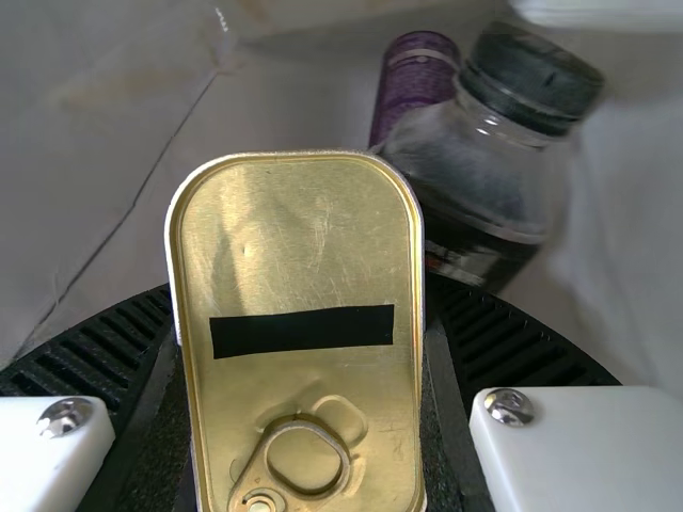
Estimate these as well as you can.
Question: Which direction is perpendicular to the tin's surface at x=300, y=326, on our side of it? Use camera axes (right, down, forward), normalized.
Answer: [0.09, 0.07, -0.99]

